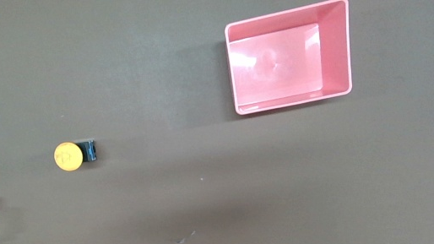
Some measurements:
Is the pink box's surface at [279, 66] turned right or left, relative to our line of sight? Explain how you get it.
Normal (right, down, forward): (0.09, 0.06, -0.99)
Result: Right
